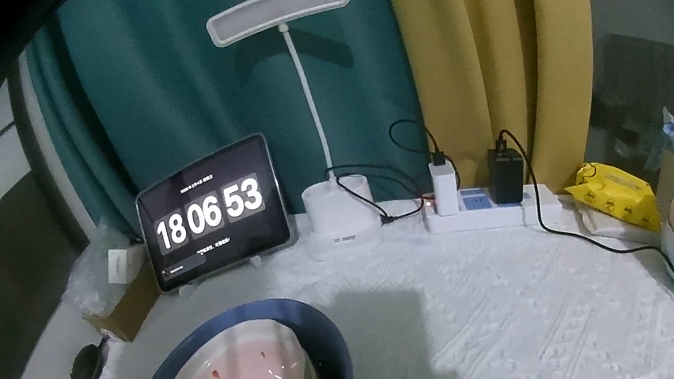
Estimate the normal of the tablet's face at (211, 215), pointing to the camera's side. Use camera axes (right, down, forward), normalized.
(-0.02, -0.13, -0.99)
